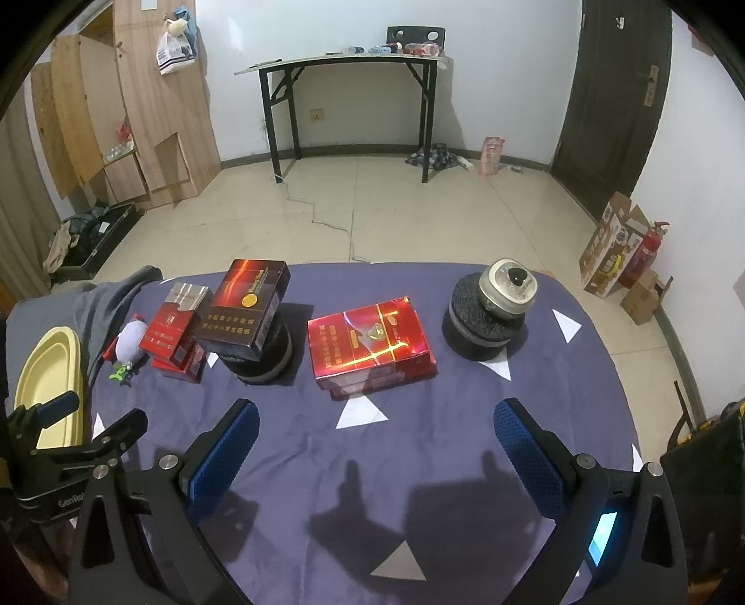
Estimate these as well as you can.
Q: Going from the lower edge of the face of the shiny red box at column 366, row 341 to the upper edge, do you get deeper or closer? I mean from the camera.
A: Deeper
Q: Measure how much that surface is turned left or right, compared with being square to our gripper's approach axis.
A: 4 degrees left
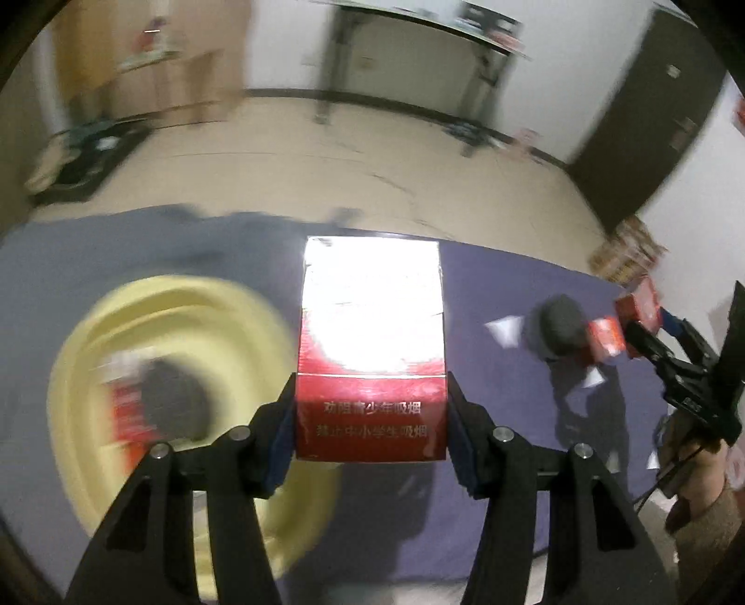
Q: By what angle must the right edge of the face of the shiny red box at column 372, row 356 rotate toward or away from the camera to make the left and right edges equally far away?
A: Turn it 2 degrees toward the camera
